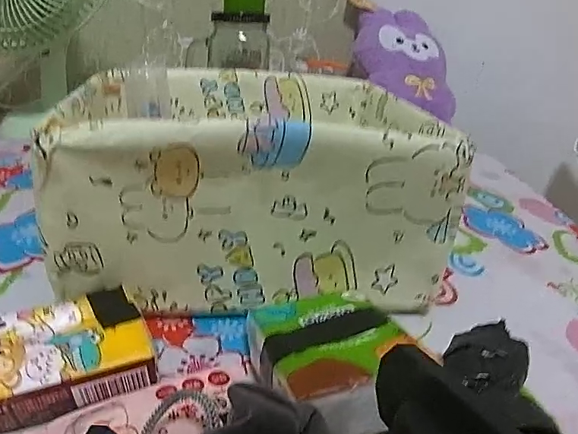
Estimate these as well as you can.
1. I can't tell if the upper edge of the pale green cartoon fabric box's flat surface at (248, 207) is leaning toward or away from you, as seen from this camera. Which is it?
Toward me
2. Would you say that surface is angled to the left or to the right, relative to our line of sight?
To the right
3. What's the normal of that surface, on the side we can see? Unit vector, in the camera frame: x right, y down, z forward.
[0.19, 0.47, -0.86]
